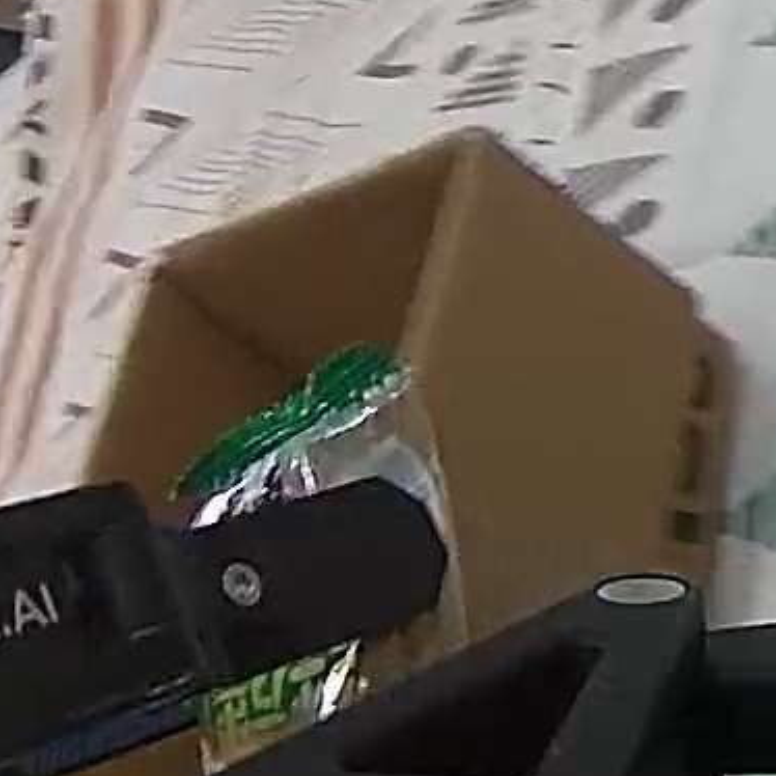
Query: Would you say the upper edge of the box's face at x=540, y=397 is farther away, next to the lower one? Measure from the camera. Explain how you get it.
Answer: Normal (right, down, forward): (0.58, -0.20, -0.79)
Result: Yes.
